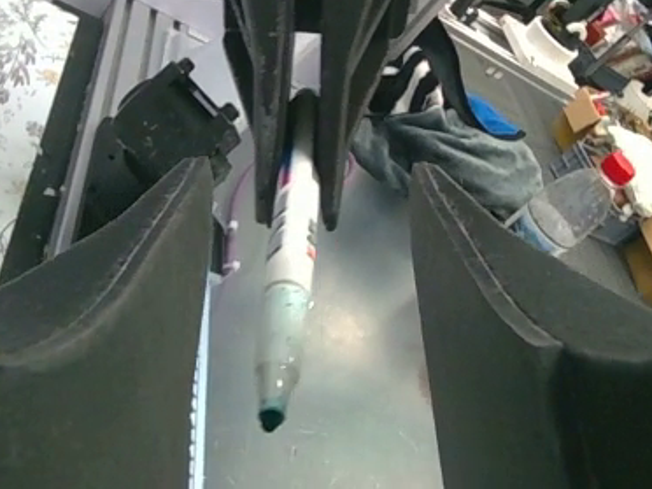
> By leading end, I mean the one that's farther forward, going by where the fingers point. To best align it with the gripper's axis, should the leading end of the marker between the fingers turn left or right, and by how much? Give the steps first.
Ends: upper (307, 94); lower (273, 431)
Axis, lower to upper (right, down, forward): [0.02, -0.61, 0.80]
Fingers: [0.00, -0.89, 0.46]
Result: turn it left by 1°
